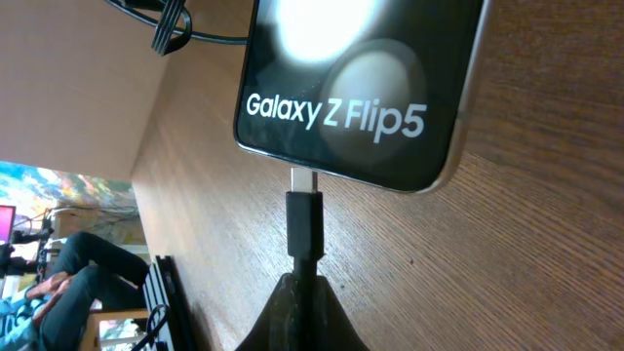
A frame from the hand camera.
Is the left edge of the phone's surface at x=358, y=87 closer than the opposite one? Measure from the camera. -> nope
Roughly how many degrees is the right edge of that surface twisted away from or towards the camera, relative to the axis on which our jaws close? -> towards the camera by 39°
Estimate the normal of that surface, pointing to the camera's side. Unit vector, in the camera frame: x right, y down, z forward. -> x=-0.62, y=-0.04, z=-0.78
